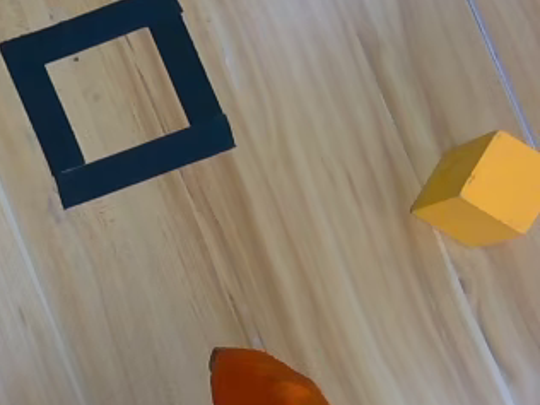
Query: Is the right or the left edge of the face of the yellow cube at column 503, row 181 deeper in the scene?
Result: Right
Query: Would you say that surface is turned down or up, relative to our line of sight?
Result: Up
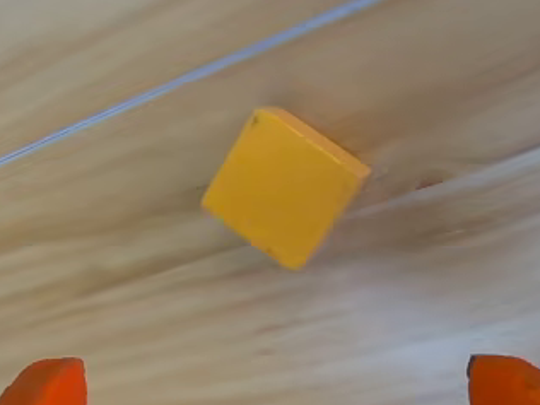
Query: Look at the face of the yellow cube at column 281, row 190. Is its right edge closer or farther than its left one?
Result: Closer
